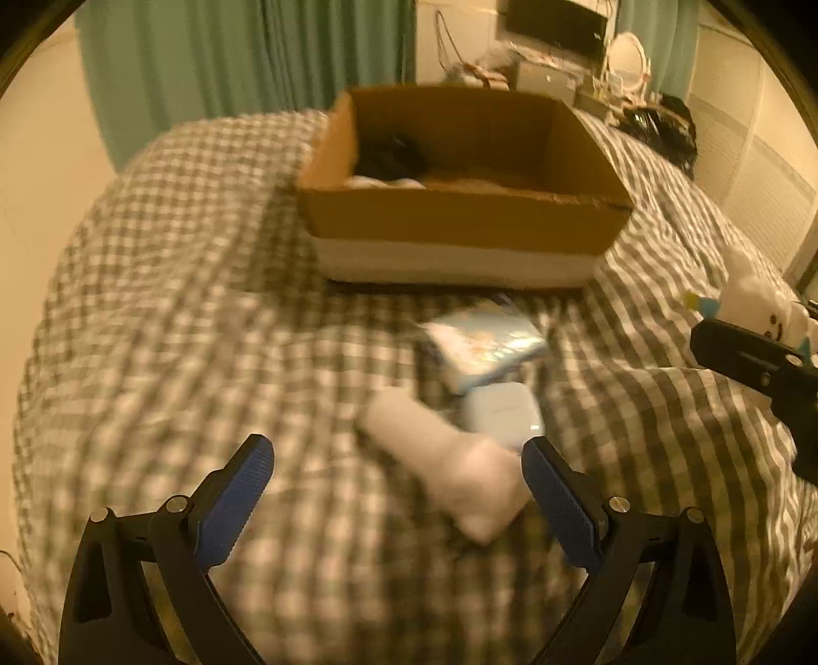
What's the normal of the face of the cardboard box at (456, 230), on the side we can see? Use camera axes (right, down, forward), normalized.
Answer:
(-0.04, 0.87, -0.49)
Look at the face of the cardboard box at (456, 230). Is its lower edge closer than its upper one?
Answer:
No
